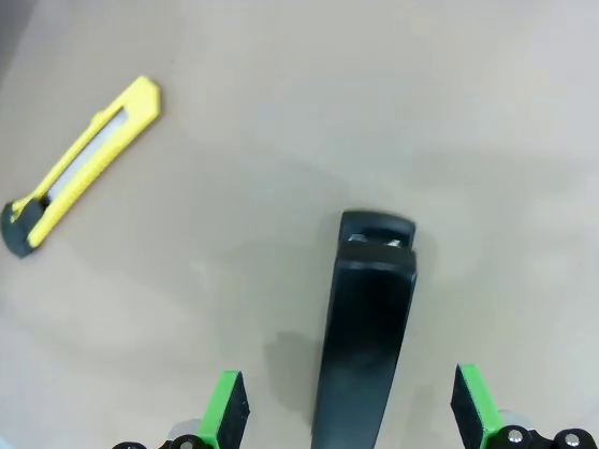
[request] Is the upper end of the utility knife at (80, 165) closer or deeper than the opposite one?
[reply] closer
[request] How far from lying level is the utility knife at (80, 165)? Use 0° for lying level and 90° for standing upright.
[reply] 1°
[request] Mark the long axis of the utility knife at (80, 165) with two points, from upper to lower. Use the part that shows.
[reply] (160, 87) and (11, 252)
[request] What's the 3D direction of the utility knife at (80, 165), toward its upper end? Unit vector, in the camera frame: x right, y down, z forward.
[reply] [0.82, -0.53, -0.22]
